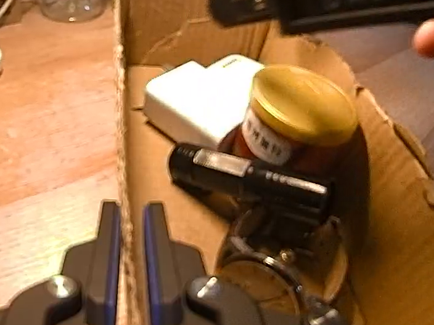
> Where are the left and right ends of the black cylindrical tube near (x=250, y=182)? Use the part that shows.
(x=169, y=158) and (x=331, y=205)
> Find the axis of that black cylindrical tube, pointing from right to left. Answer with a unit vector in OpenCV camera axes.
x=-0.84, y=-0.24, z=0.49
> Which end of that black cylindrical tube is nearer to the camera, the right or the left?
Right.
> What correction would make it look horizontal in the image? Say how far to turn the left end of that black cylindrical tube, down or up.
Turn it 16° down.
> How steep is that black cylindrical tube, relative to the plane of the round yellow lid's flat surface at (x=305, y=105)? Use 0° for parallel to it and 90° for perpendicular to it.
22°.
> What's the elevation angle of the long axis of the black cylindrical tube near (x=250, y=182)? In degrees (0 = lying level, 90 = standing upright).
21°.
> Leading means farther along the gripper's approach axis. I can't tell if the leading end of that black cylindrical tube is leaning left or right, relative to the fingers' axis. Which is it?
Left.
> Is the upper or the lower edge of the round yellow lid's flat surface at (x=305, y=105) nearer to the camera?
Lower.
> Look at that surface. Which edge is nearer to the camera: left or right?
Left.
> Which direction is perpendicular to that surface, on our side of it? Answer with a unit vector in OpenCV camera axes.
x=0.22, y=-0.68, z=-0.70
